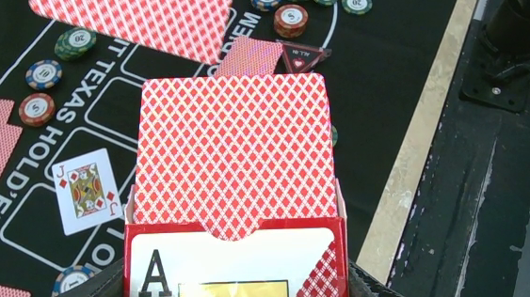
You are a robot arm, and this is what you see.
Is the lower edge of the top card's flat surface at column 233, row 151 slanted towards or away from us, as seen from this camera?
Towards us

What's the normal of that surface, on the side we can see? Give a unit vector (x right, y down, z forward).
x=-0.01, y=-0.48, z=-0.88

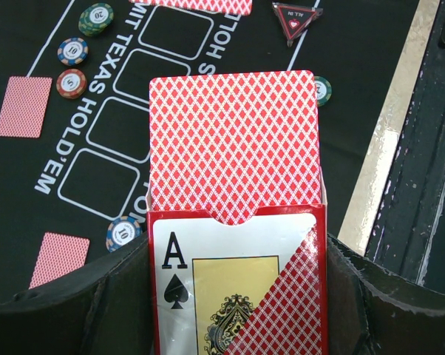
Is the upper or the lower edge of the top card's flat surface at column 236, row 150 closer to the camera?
The lower edge

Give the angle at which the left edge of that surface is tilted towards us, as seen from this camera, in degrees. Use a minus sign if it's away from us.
-6

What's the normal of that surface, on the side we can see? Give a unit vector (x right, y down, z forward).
x=-0.15, y=-0.13, z=-0.98

